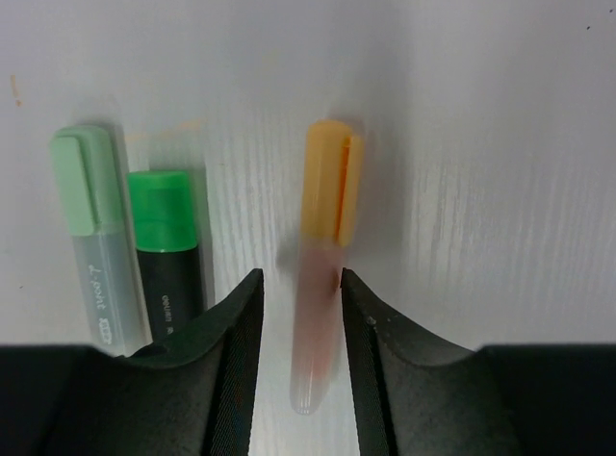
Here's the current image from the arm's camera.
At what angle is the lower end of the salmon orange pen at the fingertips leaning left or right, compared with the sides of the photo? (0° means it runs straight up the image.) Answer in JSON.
{"direction": "left", "degrees": 6}
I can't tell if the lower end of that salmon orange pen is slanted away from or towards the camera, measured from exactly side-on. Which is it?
Away
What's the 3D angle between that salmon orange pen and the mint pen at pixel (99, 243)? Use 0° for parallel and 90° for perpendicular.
9°
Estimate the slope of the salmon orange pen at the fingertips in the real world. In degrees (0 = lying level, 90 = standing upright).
6°
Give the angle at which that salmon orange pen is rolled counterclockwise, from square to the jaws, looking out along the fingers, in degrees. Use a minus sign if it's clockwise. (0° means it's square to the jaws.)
-6
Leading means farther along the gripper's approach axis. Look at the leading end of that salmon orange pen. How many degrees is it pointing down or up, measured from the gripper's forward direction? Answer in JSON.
{"direction": "up", "degrees": 61}
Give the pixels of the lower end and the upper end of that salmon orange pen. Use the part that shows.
(306, 414) and (337, 120)
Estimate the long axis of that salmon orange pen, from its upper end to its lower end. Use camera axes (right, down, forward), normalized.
(-0.08, 0.93, 0.35)
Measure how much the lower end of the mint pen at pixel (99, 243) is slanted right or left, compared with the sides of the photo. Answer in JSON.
{"direction": "right", "degrees": 11}
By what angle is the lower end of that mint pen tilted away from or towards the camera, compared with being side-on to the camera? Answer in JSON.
{"direction": "away", "degrees": 15}
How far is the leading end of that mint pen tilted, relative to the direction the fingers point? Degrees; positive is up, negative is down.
55
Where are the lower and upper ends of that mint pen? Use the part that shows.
(122, 357) and (77, 125)
